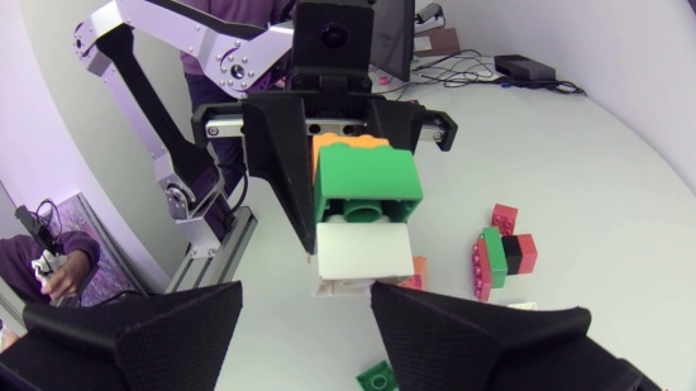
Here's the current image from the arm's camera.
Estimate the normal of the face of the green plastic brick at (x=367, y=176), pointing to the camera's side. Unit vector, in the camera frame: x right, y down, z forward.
(0.16, -0.52, -0.84)
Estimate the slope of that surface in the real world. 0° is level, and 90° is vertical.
33 degrees.
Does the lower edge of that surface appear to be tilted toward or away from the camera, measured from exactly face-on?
Toward the camera.
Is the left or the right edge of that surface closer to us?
The left edge.
